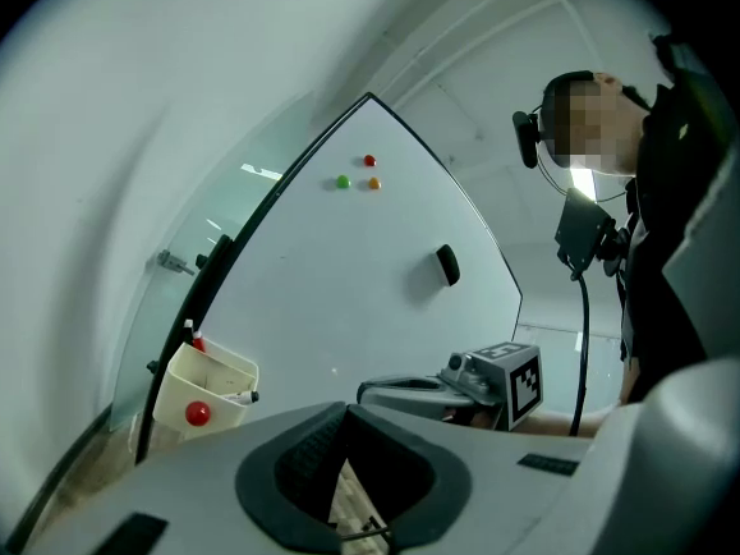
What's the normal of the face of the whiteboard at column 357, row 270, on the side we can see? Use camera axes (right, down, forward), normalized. [0.54, -0.07, -0.84]
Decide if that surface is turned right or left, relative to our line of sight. right
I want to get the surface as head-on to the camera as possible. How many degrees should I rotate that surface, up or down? turn it down by 7 deg
